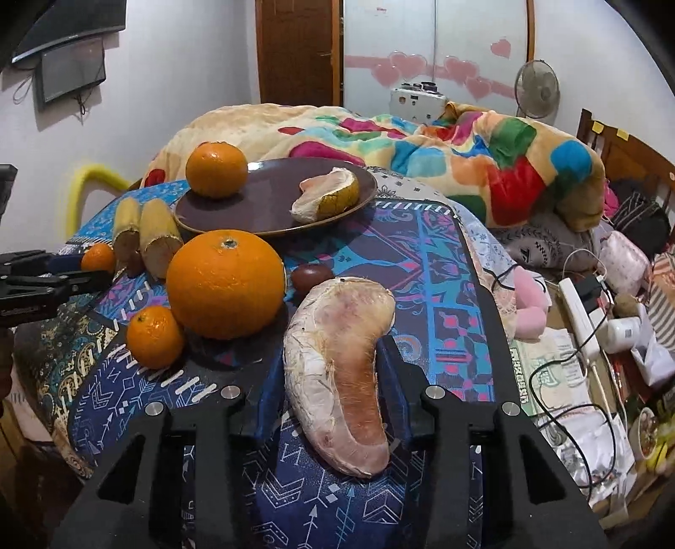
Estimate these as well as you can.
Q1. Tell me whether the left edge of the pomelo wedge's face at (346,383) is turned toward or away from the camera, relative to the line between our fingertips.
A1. Toward the camera.

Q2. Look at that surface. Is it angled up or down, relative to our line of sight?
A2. Up.

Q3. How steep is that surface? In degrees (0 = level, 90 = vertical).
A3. 18°.

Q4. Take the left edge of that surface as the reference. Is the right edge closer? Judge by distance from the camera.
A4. No.

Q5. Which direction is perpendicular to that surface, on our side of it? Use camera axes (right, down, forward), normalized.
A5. x=0.29, y=-0.59, z=-0.75

